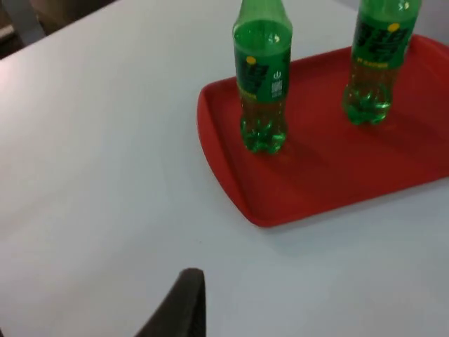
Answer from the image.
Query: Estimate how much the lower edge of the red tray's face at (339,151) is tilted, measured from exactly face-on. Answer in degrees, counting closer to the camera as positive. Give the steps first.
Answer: Normal (right, down, forward): x=-0.09, y=-0.61, z=-0.79
Result: 40
